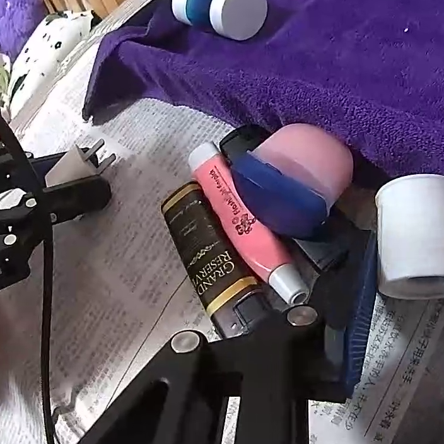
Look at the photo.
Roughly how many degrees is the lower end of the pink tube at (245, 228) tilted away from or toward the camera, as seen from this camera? 40° toward the camera
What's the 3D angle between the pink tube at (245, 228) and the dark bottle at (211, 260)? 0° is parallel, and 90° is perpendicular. 3°
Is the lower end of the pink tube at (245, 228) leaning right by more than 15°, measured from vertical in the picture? yes
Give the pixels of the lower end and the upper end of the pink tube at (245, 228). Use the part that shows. (302, 303) and (195, 149)
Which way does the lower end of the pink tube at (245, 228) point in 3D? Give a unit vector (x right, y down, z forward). [0.41, 0.64, -0.65]
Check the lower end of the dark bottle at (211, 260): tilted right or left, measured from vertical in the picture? right
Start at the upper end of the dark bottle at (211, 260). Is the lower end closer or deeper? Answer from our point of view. closer
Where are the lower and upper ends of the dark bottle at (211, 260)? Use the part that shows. (252, 329) and (177, 187)
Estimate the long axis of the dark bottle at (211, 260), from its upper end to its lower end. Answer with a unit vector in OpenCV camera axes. [0.37, 0.65, -0.67]
